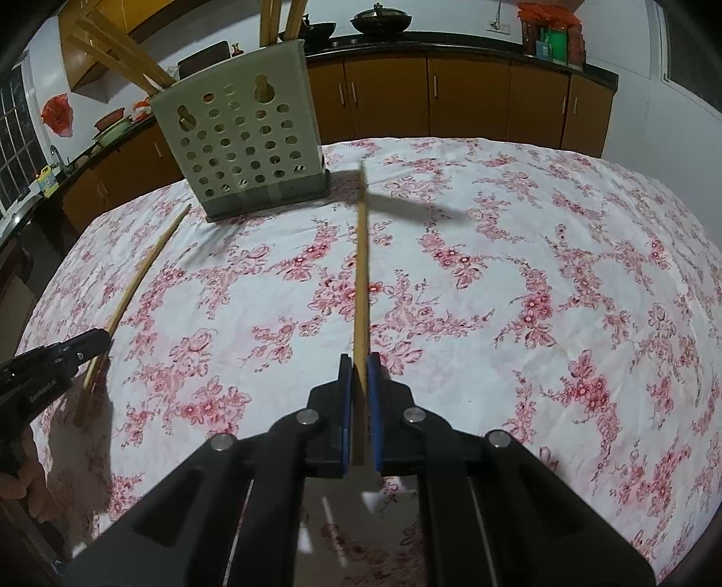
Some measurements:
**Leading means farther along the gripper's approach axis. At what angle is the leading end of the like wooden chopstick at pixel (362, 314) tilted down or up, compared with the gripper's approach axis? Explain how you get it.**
Ends: upper (362, 163); lower (360, 464)
Axis, lower to upper (right, down, forward): x=0.01, y=-0.76, z=0.65
Fingers: x=-0.01, y=-0.25, z=0.97
Result: 35 degrees up

